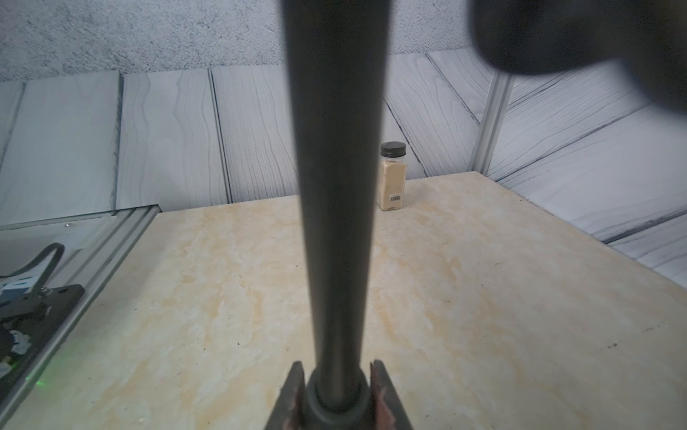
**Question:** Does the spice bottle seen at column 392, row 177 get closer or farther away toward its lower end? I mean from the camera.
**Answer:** Farther away.

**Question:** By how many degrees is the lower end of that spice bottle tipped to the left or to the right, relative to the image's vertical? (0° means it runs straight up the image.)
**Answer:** 5 deg left.

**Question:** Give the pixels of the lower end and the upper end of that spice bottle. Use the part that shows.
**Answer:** column 389, row 211 and column 395, row 141

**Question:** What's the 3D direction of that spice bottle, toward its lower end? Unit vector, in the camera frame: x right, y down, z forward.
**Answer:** (0.01, 0.90, 0.43)

